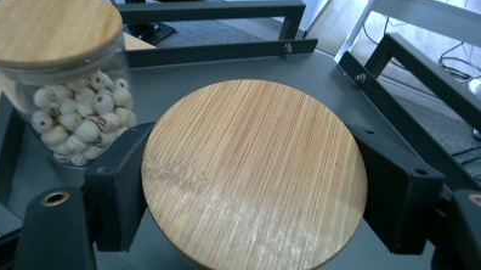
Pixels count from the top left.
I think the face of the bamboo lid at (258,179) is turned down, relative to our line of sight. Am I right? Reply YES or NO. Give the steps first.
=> Normal (right, down, forward): x=0.08, y=-0.57, z=-0.82
Result: NO
